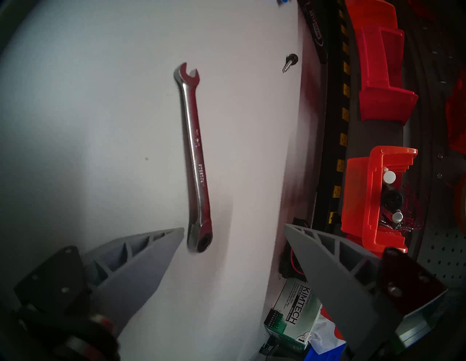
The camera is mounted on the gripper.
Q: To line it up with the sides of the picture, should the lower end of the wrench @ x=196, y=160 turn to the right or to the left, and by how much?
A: turn it 7° left
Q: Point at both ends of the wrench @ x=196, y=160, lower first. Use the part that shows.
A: x=208, y=251 and x=186, y=62
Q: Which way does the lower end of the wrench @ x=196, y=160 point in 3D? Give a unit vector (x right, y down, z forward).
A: x=0.08, y=0.97, z=0.23
